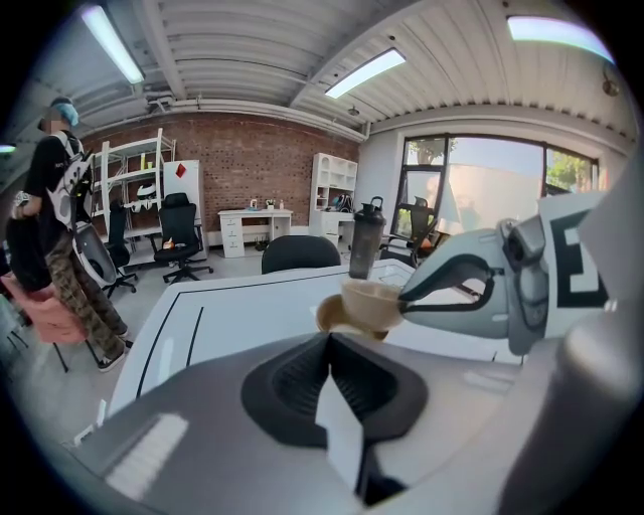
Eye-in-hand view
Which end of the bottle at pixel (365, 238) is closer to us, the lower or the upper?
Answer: The upper end.
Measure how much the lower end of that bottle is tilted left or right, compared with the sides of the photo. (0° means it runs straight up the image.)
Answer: Left by 11°.
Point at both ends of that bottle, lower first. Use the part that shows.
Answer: (357, 279) and (373, 195)
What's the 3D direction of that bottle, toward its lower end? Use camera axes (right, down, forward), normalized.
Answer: (-0.10, 0.93, 0.37)
